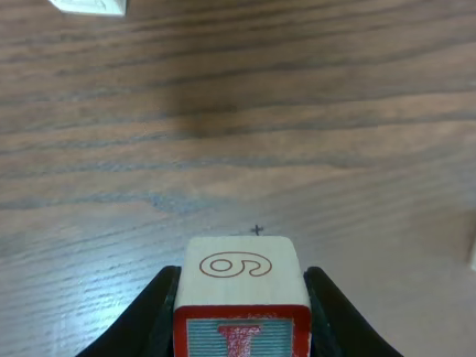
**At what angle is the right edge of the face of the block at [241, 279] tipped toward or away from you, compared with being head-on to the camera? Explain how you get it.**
Normal (right, down, forward): x=-0.02, y=-0.94, z=-0.34
Result: Toward me by 2°

